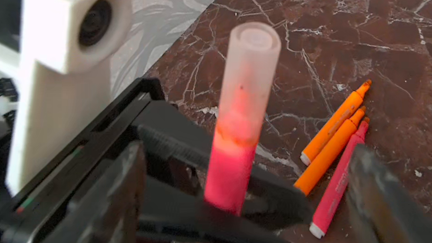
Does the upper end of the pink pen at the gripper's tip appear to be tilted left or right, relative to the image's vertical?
right

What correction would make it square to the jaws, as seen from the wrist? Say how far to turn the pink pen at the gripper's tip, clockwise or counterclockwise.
turn it counterclockwise by 10 deg

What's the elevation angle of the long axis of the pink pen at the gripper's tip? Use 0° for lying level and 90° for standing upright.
55 deg

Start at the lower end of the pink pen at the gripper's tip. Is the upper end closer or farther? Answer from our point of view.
closer

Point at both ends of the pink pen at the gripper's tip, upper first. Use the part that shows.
(258,22) and (220,210)

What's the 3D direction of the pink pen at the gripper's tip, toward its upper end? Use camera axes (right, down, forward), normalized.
(0.13, -0.71, -0.69)

